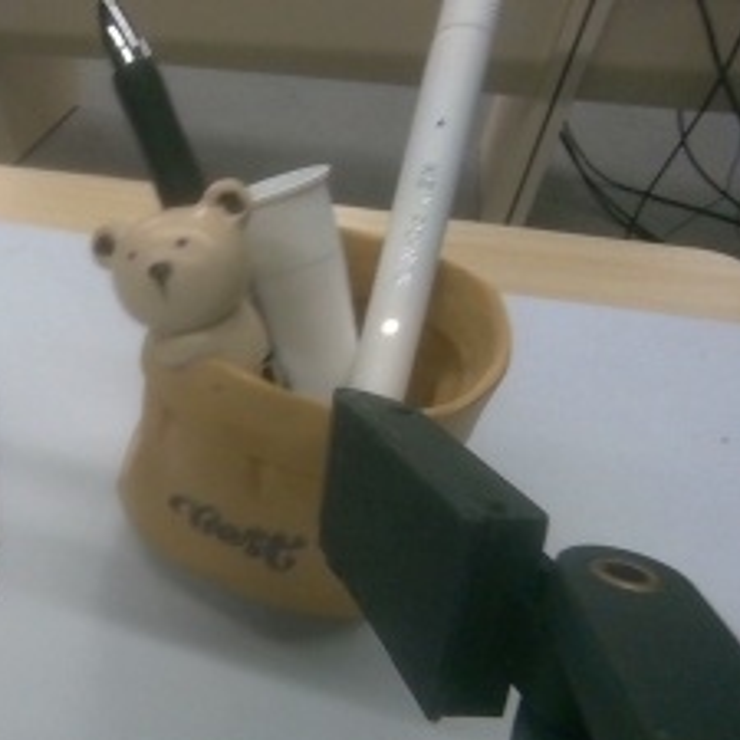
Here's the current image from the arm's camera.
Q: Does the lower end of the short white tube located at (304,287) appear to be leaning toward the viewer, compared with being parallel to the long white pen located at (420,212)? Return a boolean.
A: False
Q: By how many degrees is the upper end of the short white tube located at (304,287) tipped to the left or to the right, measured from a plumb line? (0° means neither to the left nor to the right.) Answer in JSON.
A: {"direction": "left", "degrees": 23}
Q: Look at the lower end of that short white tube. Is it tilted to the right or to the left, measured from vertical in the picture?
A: Right
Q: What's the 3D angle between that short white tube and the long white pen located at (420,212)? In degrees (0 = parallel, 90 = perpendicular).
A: 29 deg
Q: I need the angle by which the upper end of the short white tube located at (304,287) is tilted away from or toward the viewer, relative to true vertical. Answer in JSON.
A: {"direction": "away", "degrees": 28}
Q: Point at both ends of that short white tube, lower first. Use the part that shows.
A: (324,399) and (283,173)
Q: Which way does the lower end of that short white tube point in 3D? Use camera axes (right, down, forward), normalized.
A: [0.16, 0.96, 0.21]
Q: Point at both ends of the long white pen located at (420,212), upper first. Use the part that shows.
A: (471,0) and (376,393)
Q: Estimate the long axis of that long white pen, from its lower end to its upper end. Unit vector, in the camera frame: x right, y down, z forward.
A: [0.22, -0.97, 0.13]
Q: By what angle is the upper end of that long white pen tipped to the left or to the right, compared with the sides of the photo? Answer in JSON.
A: {"direction": "right", "degrees": 14}
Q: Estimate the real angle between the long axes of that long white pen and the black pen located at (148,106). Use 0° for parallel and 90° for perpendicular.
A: 38 deg
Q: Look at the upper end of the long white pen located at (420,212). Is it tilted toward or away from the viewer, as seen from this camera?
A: Away
